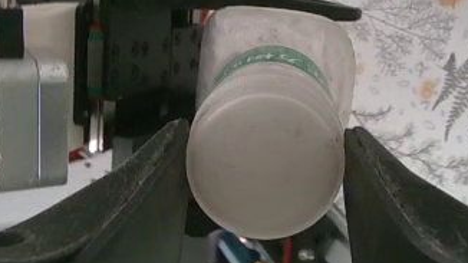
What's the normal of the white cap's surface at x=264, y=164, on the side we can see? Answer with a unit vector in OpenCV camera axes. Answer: (-0.05, 0.42, -0.90)
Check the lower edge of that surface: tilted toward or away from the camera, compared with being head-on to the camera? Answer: Away from the camera
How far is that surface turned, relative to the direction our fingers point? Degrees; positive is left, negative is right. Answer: -1
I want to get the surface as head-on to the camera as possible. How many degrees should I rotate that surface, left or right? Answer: 0°
